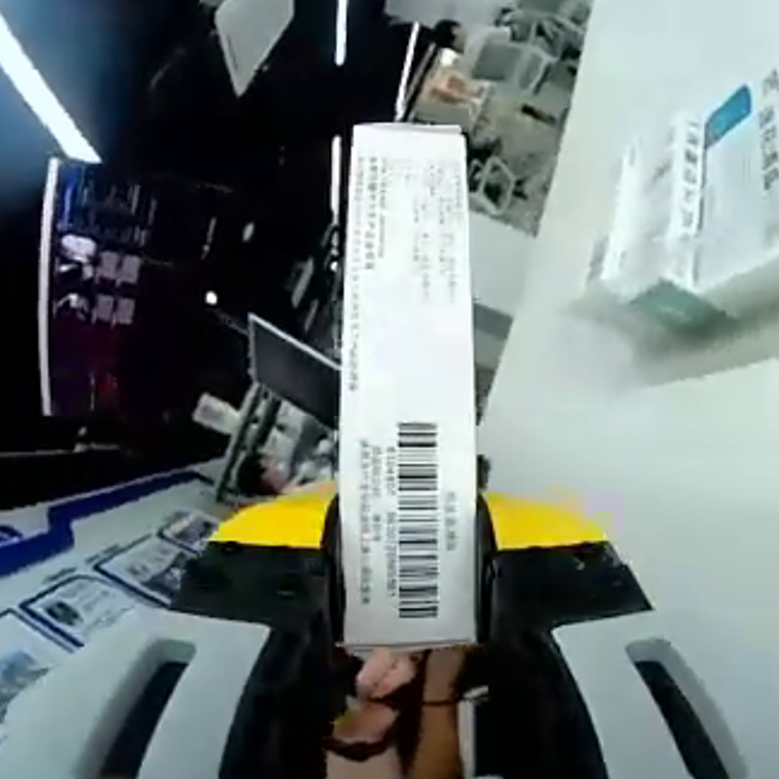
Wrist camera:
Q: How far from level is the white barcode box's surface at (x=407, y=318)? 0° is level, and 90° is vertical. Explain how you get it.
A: Normal (right, down, forward): [0.01, -0.14, -0.99]
Up: [-0.93, -0.35, -0.07]
Result: 84°
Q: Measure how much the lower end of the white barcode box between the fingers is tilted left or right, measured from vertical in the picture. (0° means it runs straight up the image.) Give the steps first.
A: Ends: lower (x=408, y=647); upper (x=402, y=125)
Result: 1° right
